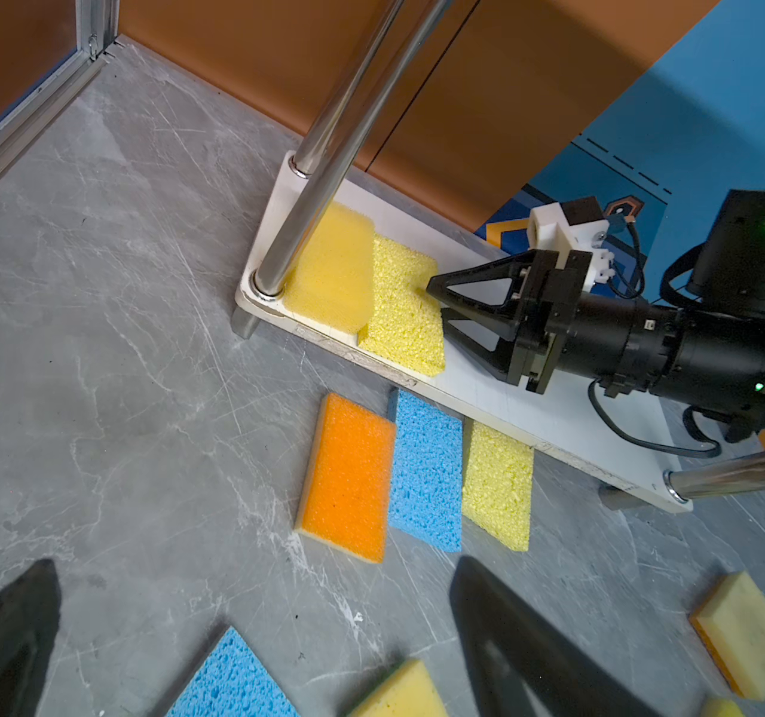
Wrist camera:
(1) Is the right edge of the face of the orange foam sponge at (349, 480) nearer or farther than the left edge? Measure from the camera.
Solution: farther
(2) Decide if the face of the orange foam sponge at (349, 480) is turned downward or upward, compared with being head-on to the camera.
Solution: upward
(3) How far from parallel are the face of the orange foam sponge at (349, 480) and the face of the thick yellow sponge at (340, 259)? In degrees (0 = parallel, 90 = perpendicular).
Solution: 2 degrees
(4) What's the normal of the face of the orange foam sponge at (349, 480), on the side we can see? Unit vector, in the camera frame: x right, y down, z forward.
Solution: [0.59, -0.44, -0.68]
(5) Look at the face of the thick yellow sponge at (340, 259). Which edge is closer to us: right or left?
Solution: the left edge
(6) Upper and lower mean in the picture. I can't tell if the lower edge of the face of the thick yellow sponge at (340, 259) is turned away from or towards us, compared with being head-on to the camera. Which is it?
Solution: towards us
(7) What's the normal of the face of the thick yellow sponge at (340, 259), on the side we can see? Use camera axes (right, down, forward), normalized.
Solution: [0.59, -0.41, -0.69]
